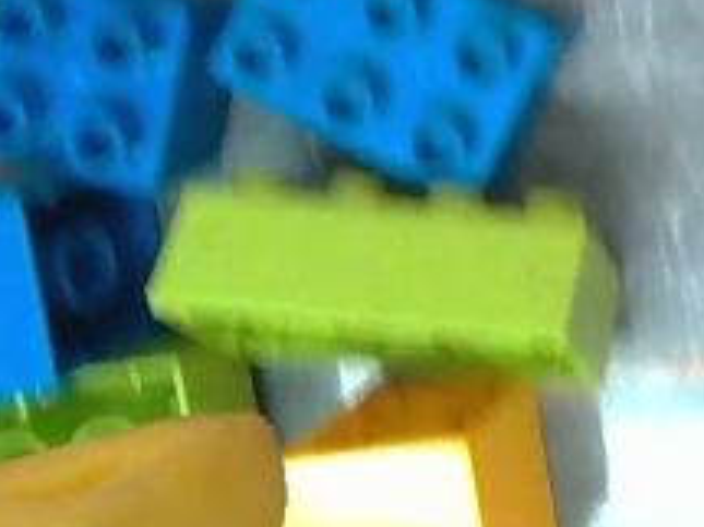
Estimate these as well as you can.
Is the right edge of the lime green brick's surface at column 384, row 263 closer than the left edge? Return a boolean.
true
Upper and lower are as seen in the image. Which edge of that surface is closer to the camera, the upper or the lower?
lower
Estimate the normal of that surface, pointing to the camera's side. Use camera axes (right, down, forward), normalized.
x=-0.34, y=-0.30, z=-0.89
